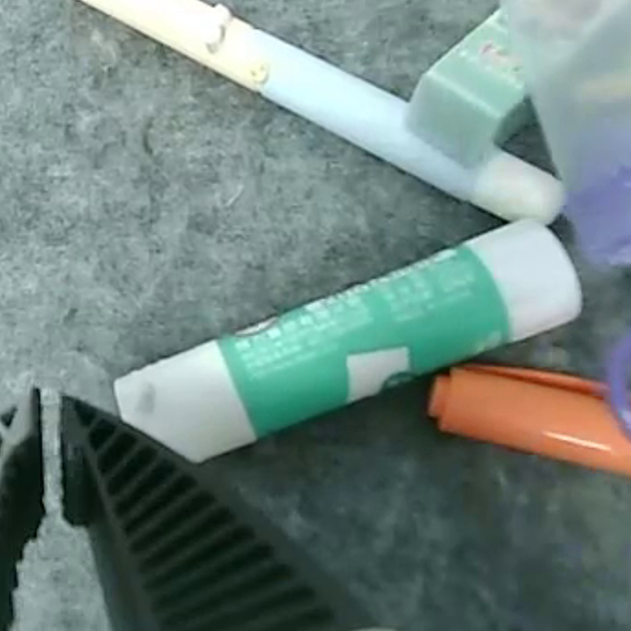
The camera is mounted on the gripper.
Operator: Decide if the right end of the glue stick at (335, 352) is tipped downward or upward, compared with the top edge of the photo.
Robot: Up
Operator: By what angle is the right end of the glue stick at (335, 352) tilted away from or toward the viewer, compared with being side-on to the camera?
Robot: Away by 7 deg
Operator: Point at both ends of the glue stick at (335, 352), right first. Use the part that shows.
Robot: (570, 262) and (127, 432)
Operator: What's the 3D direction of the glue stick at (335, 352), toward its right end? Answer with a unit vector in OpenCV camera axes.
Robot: x=0.92, y=-0.38, z=0.12
